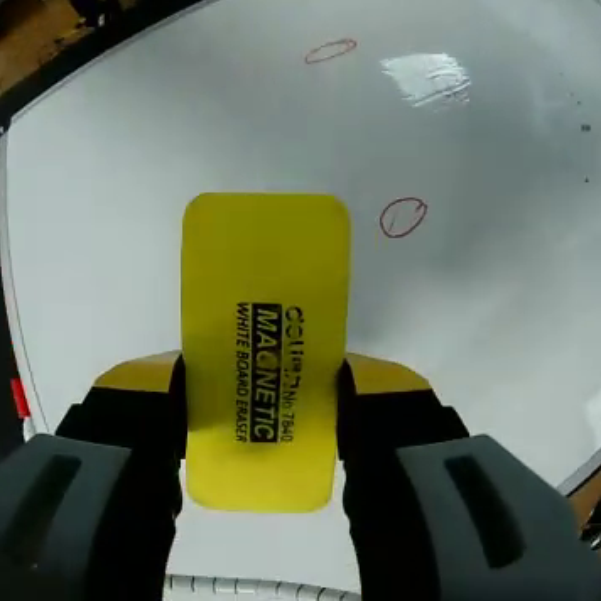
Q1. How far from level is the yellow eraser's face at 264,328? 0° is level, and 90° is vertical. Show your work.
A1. Normal (right, down, forward): (0.14, 0.07, -0.99)
Up: (-0.11, -0.09, -0.99)
Result: 17 degrees

